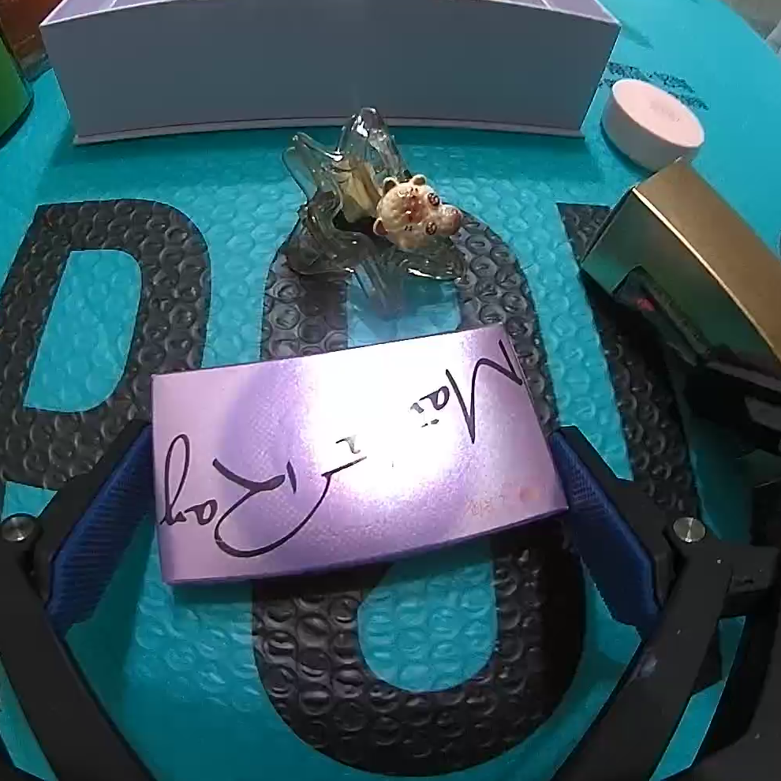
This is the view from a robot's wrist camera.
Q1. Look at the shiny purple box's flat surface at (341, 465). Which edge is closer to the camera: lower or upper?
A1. the lower edge

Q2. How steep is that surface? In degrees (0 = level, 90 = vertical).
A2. 1 degree

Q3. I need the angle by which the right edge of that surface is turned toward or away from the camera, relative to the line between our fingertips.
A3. 0 degrees

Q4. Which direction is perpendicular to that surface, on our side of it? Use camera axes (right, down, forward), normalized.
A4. (0.10, -0.37, -0.92)

